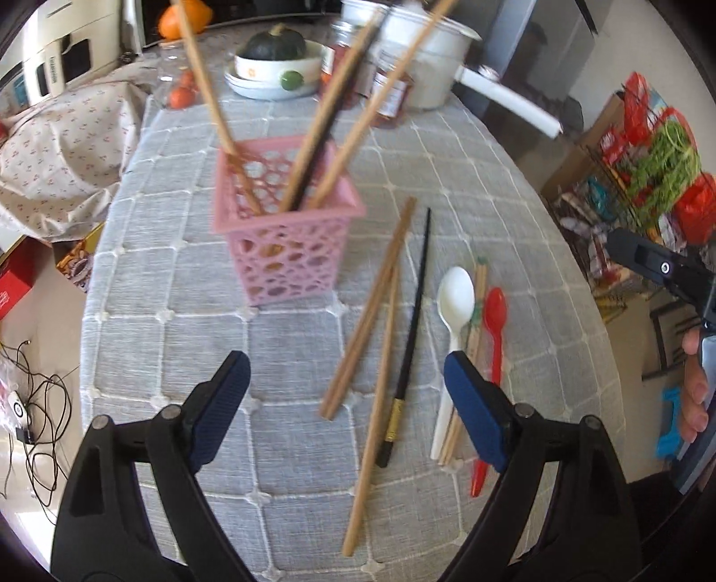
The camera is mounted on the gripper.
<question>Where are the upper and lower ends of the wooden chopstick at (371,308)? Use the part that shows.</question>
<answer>(413,197) and (325,418)</answer>
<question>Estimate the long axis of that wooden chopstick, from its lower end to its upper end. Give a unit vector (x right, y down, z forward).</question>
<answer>(0.35, -0.80, 0.48)</answer>
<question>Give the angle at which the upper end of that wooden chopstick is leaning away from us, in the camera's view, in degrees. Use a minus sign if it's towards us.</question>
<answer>33</answer>
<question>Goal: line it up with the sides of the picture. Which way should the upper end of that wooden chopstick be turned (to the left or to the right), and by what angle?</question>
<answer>turn it 22 degrees left</answer>
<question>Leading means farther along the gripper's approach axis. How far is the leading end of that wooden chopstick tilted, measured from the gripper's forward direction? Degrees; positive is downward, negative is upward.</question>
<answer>-43</answer>
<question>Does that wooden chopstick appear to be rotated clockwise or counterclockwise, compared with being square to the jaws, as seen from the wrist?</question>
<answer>CW</answer>
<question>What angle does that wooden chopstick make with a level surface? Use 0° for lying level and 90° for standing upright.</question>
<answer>1 degree</answer>
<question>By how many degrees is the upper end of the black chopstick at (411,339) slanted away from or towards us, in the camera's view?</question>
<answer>28 degrees away</answer>
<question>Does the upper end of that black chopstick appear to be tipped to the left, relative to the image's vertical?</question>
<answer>nope</answer>
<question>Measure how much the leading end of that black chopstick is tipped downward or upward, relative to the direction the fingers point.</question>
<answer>43 degrees up</answer>
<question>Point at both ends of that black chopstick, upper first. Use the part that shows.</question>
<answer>(429,208) and (381,467)</answer>
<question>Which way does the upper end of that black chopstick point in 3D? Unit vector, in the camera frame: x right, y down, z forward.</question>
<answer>(0.24, -0.84, 0.49)</answer>
